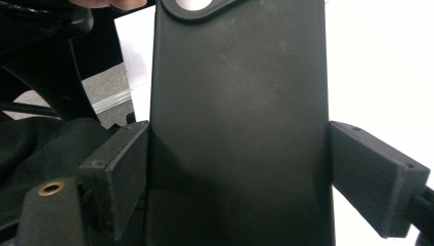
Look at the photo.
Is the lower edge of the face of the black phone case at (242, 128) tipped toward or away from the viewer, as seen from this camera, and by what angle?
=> Toward by 4°.
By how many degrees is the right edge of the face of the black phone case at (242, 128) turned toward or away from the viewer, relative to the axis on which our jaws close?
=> Toward by 3°.
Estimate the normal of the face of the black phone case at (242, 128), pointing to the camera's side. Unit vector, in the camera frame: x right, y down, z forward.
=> (-0.04, -0.10, -0.99)
